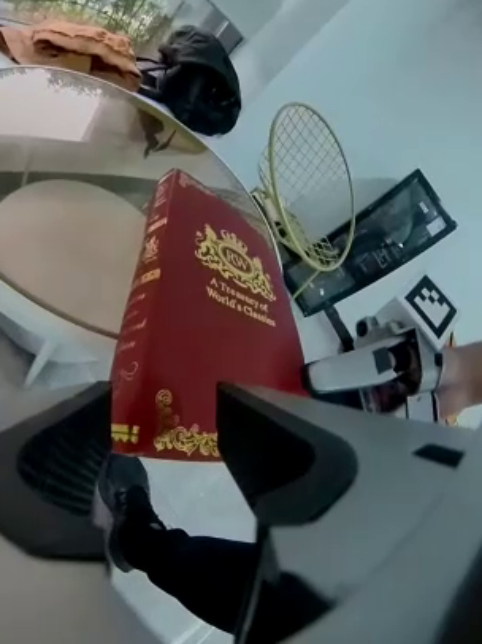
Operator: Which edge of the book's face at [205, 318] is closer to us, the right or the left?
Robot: The left edge.
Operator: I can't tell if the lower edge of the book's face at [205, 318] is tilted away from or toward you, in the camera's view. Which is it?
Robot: Toward me.
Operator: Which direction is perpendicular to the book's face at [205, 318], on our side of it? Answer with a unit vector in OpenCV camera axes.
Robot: (0.73, -0.37, -0.58)
